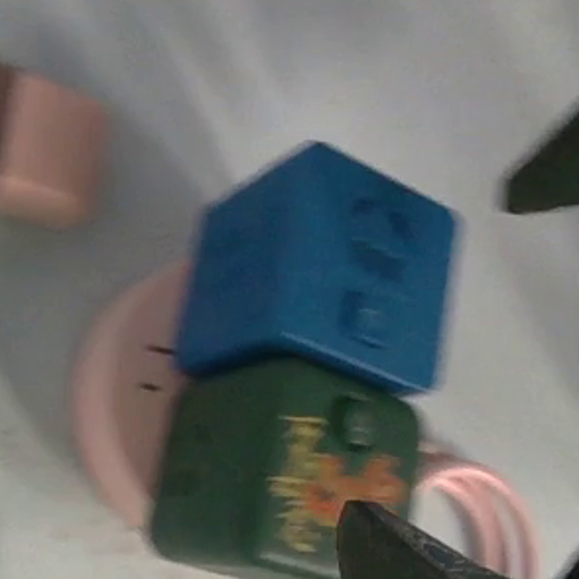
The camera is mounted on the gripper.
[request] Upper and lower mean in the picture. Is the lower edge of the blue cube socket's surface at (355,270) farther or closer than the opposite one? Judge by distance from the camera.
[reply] Closer.
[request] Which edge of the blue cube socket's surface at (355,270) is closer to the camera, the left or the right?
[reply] Left.
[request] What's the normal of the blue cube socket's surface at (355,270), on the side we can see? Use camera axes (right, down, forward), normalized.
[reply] x=0.57, y=-0.25, z=-0.79
